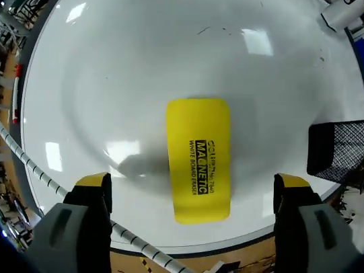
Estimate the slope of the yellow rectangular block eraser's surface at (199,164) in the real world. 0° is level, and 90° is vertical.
2°
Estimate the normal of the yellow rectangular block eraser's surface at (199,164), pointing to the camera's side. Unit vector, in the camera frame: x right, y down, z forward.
[-0.03, 0.04, -1.00]
